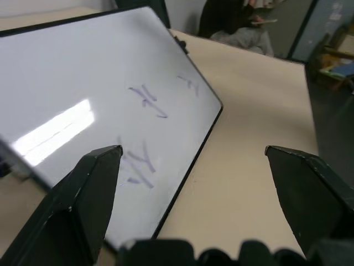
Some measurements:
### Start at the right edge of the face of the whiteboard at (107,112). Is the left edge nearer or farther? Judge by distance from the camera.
nearer

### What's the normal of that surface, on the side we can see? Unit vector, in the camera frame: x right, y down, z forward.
(0.69, -0.37, -0.63)

